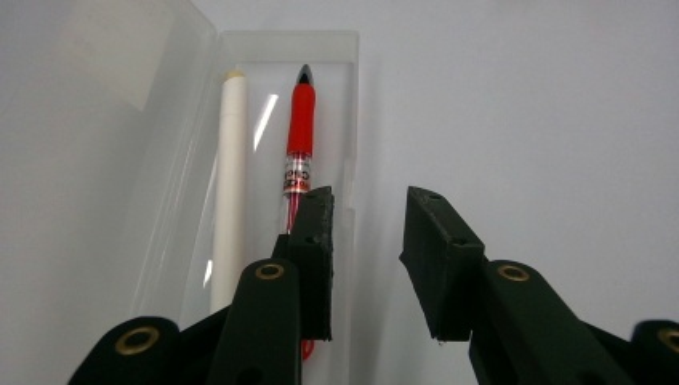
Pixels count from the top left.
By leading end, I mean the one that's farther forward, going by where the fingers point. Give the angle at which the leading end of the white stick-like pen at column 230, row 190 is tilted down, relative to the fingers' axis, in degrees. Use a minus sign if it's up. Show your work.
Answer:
Ends: upper column 236, row 70; lower column 225, row 311
Axis, lower to upper (right, down, forward): (-0.08, -0.91, 0.40)
Fingers: (0.00, -0.30, 0.95)
Result: -49
